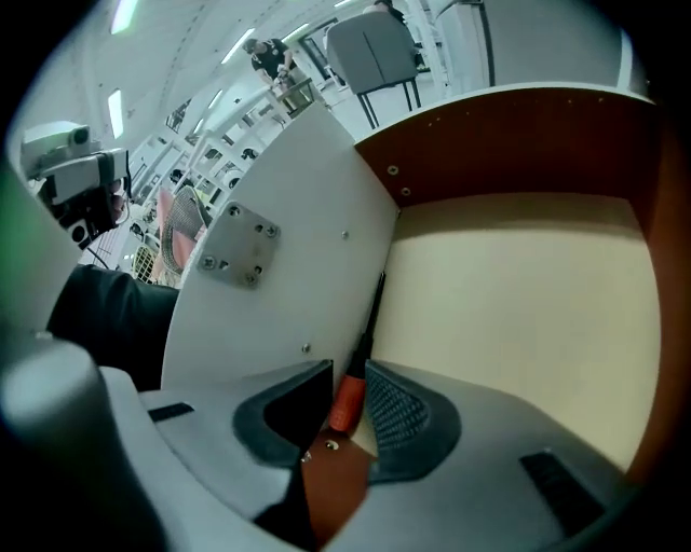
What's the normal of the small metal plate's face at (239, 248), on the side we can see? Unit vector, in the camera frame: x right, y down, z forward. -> (0.67, 0.08, -0.74)
